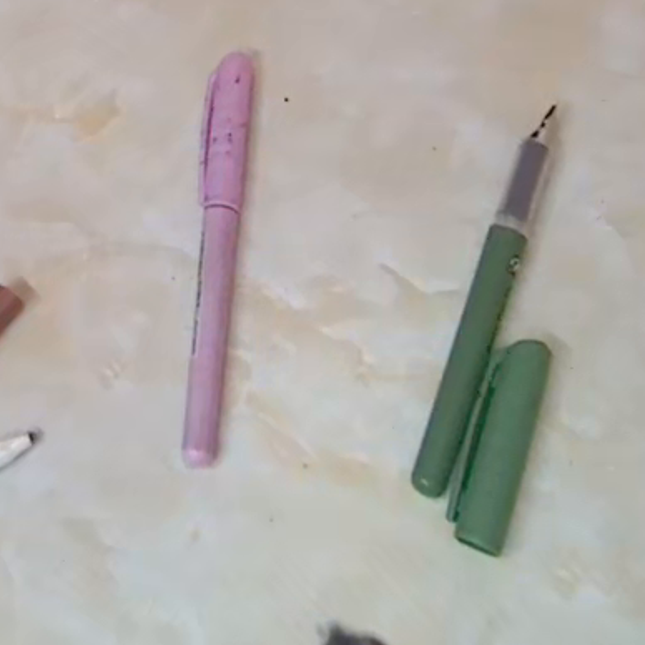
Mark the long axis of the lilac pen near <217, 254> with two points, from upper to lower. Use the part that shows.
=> <234, 51> and <199, 467>
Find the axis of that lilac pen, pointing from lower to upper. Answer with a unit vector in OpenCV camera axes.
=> (0.06, -0.96, 0.27)
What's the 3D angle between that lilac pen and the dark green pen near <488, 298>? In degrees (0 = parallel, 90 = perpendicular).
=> 18 degrees.
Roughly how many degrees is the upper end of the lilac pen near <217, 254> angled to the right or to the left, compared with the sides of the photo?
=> Right by 5 degrees.
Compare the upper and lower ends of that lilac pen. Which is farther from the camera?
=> Upper.
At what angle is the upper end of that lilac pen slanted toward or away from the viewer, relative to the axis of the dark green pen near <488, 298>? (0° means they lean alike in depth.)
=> Away by 3 degrees.
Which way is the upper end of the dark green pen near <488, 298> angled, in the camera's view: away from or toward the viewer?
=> Away.
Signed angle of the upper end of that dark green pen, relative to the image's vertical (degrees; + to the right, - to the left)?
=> 18
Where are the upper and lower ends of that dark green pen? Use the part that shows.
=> <549, 105> and <425, 495>
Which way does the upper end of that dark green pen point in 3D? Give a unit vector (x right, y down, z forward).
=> (0.37, -0.90, 0.24)
